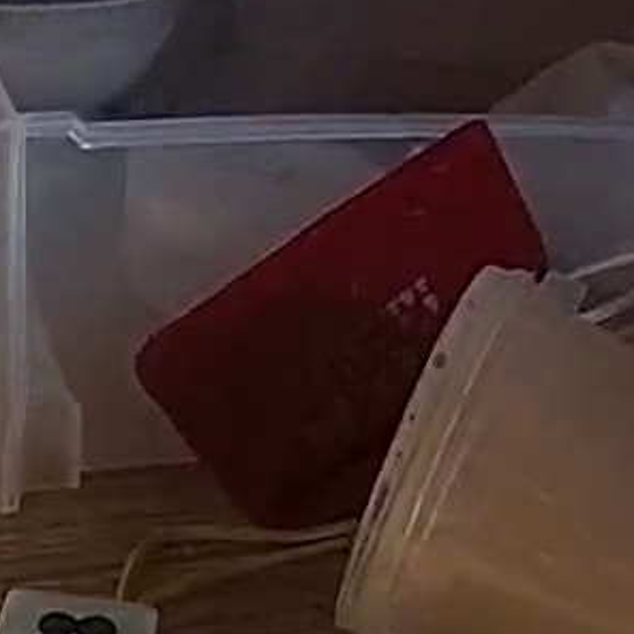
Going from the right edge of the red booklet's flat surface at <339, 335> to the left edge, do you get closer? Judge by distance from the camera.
Yes
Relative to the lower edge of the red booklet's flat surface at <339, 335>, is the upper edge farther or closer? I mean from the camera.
Closer
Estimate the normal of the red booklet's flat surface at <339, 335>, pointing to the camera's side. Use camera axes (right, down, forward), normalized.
[0.28, 0.20, -0.94]
